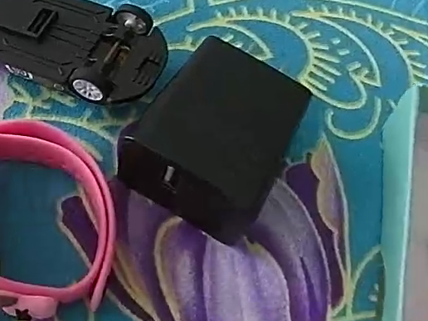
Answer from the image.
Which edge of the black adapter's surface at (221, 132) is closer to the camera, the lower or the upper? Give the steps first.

Normal (right, down, forward): x=0.23, y=-0.47, z=-0.85
Result: Lower.

